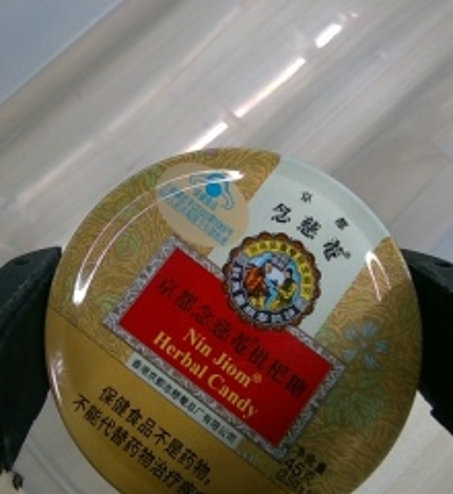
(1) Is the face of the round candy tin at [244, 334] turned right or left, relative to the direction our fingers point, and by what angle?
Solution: left by 1°
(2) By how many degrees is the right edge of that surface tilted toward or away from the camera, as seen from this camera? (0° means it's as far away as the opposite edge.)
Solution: away by 7°
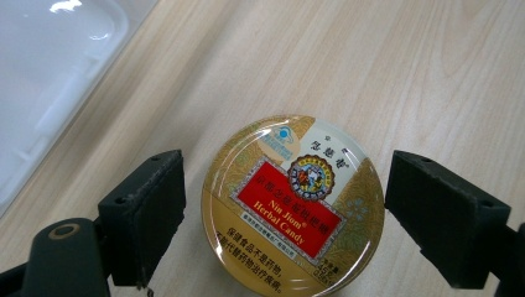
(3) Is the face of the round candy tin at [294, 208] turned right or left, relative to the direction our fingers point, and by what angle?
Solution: right by 2°
